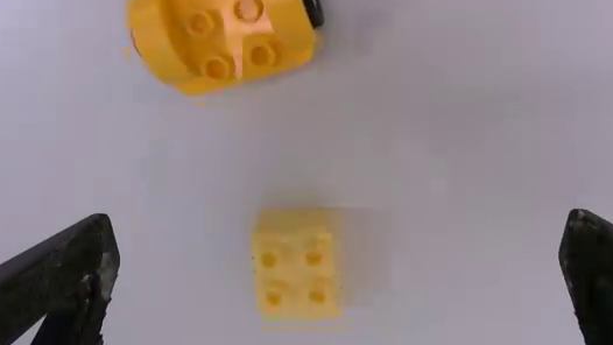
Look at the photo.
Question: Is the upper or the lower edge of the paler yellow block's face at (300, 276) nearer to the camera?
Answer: upper

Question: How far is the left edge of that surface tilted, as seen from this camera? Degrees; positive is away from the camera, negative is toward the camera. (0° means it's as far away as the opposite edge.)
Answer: 6

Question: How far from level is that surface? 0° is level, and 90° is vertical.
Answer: 6°

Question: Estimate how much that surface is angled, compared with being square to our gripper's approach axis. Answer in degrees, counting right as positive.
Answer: -1

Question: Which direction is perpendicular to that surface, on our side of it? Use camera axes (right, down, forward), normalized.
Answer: (-0.09, 0.32, -0.94)

